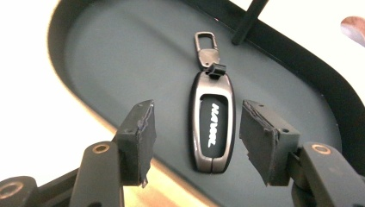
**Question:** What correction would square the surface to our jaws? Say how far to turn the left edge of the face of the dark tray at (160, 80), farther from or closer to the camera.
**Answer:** Turn it farther from the camera by 4 degrees.

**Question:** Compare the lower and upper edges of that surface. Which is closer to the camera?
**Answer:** Lower.

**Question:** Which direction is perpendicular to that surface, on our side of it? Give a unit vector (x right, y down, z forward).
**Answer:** (0.08, -0.26, -0.96)

